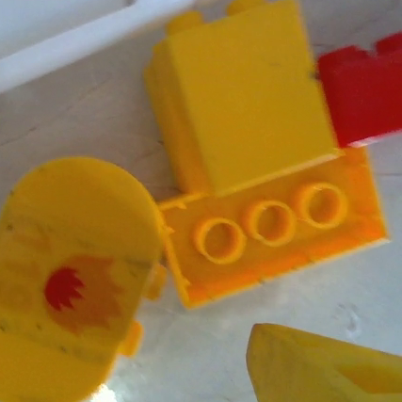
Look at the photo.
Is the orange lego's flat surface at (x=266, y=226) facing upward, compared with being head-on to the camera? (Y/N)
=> N
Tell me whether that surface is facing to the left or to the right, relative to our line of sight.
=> To the right
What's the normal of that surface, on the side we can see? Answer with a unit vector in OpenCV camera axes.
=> (0.31, 0.08, -0.95)
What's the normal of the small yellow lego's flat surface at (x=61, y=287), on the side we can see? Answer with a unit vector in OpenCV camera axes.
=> (0.31, 0.07, -0.95)
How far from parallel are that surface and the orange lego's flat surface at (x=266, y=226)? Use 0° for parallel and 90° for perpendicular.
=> 0°
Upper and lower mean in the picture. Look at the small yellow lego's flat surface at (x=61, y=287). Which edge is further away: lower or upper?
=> The lower edge
